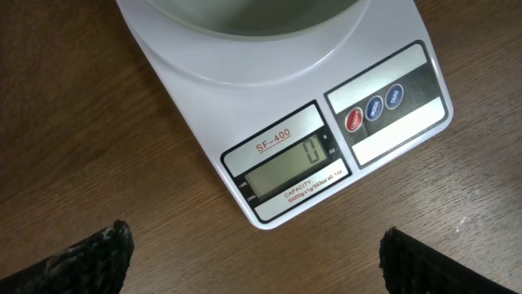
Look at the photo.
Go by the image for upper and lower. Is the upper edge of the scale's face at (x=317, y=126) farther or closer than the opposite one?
Closer.
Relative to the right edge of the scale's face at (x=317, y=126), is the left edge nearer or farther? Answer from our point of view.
Nearer.
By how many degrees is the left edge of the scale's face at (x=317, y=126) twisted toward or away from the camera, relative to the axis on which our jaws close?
Toward by 6°.
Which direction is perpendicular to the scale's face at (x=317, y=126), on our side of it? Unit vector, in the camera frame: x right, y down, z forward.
x=0.11, y=0.21, z=-0.97
